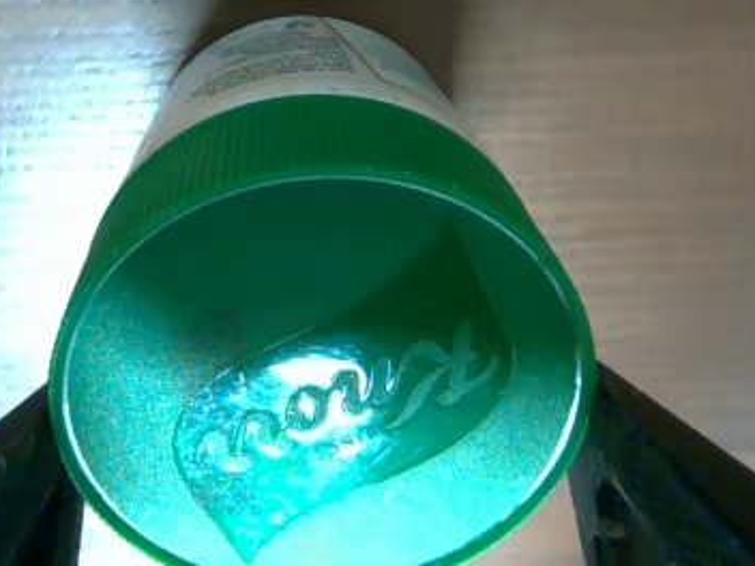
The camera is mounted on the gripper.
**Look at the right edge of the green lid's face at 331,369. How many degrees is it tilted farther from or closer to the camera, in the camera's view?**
6 deg farther from the camera

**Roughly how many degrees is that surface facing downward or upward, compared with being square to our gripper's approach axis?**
10 deg upward

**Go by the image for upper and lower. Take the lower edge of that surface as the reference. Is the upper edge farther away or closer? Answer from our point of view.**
closer

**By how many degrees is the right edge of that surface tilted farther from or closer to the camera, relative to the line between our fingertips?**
4 deg farther from the camera

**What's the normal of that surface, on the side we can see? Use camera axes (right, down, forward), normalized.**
x=0.15, y=0.40, z=-0.91

